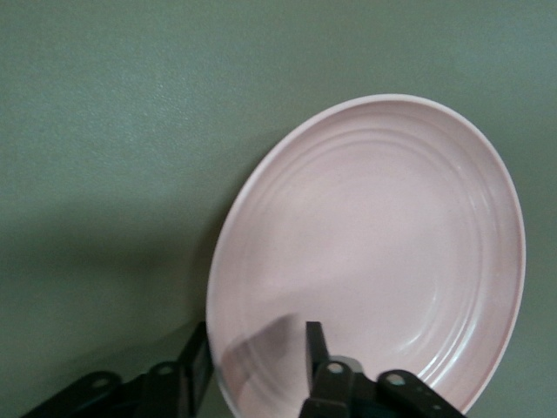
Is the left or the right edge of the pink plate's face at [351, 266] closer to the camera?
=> the left edge
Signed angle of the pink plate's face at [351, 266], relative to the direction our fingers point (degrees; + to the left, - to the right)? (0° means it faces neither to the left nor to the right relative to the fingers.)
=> -26
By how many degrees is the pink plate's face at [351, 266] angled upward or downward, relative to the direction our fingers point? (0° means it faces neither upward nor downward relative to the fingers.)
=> downward by 3°
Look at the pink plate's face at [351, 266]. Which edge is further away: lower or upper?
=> the lower edge
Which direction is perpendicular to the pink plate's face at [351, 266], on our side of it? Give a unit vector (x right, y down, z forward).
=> [0.42, 0.11, -0.90]
